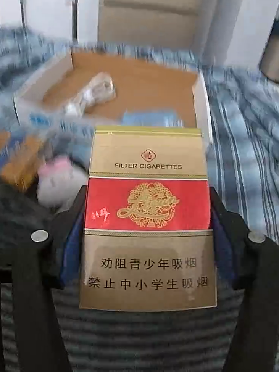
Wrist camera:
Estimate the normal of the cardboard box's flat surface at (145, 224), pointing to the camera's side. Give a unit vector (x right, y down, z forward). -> [0.03, -0.33, -0.95]
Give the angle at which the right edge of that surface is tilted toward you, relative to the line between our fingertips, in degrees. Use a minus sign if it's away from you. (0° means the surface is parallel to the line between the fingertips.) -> -3
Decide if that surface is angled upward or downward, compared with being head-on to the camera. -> upward
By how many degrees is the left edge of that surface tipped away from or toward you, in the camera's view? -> toward me by 3 degrees
